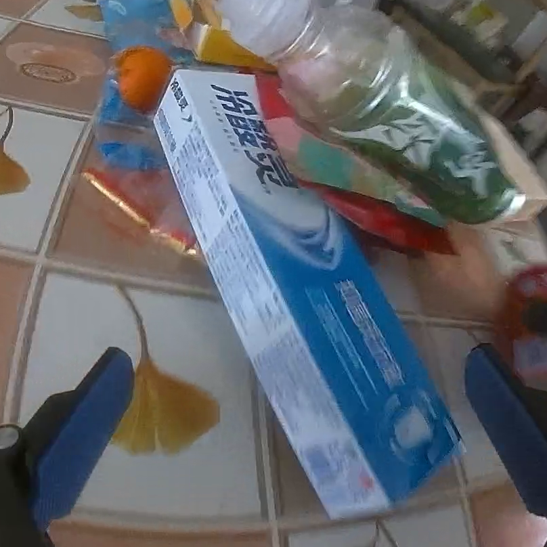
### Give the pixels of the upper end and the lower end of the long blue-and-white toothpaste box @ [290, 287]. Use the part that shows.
[182, 68] and [405, 500]

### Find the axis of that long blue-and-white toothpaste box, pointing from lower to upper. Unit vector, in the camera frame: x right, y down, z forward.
(-0.42, -0.84, 0.33)

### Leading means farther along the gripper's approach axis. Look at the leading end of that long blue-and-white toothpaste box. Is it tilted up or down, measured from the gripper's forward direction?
up

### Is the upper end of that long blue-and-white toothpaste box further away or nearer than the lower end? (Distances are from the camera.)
further away

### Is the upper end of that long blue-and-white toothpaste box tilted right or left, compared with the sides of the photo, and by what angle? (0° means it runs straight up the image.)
27° left

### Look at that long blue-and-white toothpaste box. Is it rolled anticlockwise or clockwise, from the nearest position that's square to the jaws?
anticlockwise

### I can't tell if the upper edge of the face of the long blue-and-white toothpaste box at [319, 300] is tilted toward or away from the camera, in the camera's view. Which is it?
away

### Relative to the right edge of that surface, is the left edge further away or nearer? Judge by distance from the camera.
nearer

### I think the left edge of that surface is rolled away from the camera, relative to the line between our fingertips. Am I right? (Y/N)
N

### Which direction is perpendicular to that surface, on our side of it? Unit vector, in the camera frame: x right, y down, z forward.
(0.41, -0.50, -0.77)

